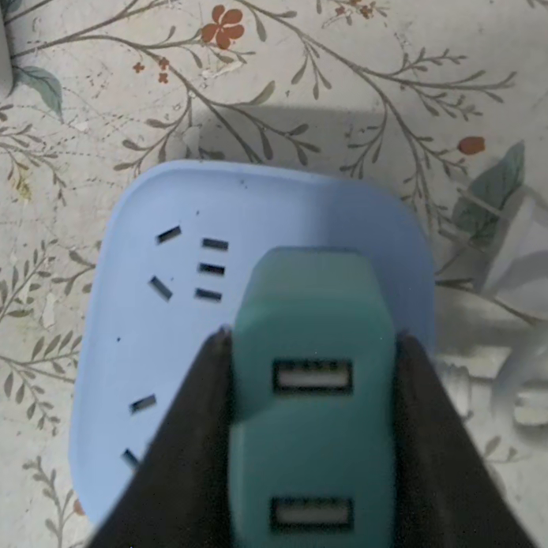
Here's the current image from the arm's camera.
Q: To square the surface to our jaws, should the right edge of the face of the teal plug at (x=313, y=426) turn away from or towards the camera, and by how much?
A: 0°
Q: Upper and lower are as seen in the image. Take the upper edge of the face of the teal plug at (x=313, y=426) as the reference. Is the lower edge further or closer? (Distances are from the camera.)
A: further
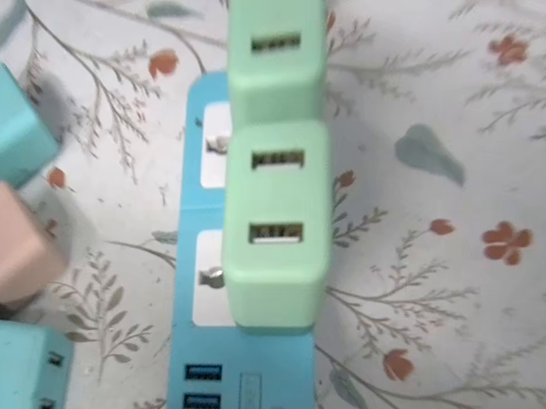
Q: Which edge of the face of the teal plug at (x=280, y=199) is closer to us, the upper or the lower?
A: the lower edge
